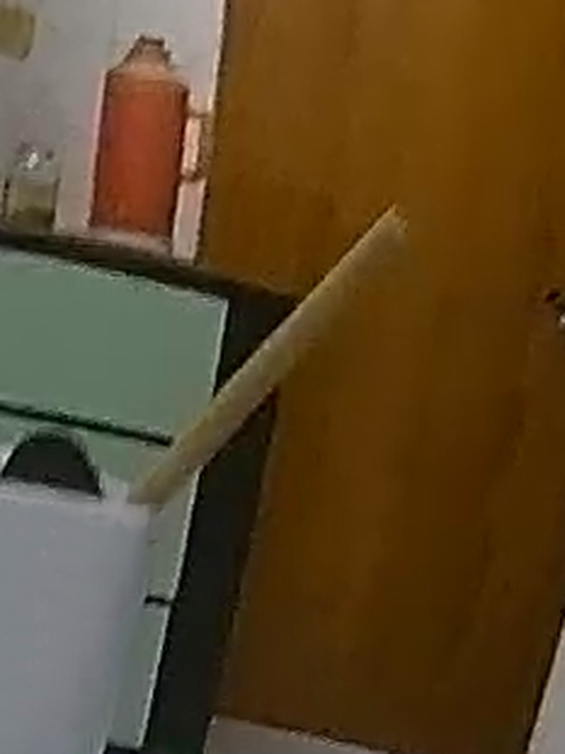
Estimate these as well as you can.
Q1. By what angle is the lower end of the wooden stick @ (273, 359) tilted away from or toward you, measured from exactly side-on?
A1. 2 deg away from me.

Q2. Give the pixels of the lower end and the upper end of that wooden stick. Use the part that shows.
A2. (143, 510) and (402, 212)

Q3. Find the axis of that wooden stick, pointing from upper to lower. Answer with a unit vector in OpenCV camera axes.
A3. (-0.65, 0.76, 0.04)

